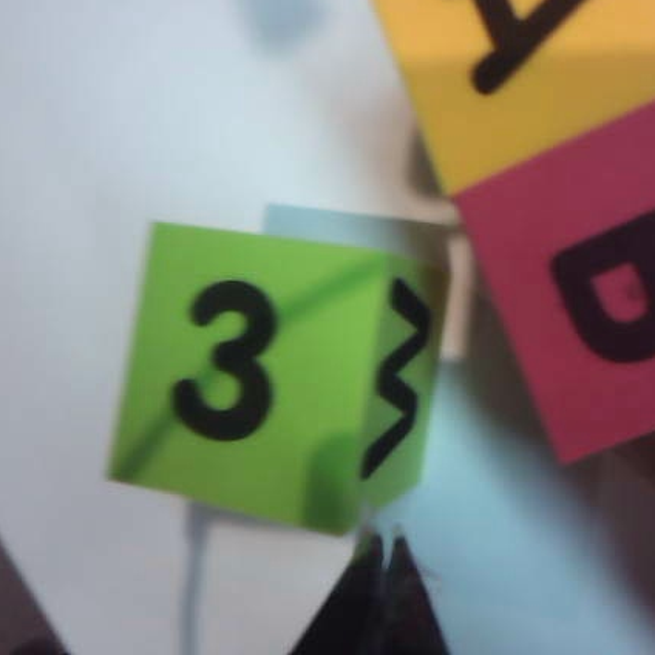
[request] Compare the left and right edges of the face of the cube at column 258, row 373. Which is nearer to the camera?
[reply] right
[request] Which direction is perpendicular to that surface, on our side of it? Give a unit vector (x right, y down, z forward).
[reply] (-0.39, -0.02, -0.92)
